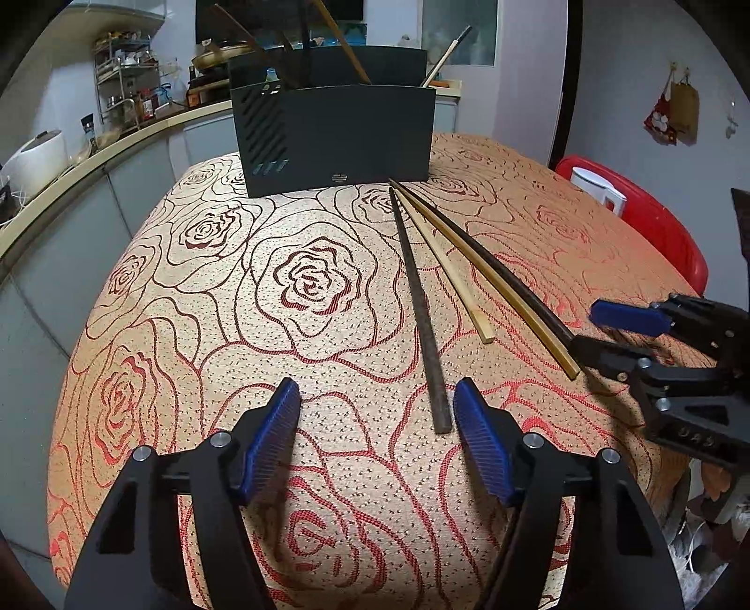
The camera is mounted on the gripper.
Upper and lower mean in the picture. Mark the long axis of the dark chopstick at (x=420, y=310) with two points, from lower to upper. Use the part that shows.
(x=445, y=434) and (x=390, y=187)
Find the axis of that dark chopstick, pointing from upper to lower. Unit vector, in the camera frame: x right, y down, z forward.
(0.05, 0.70, -0.71)
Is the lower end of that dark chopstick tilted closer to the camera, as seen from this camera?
Yes
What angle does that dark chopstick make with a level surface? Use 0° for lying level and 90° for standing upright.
0°
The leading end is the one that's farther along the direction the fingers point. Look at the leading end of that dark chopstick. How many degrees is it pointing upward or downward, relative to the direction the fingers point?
Upward by 30°
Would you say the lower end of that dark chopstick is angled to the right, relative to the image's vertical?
Yes
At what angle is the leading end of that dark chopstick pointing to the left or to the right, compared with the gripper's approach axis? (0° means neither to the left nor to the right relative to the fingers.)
To the left by 3°
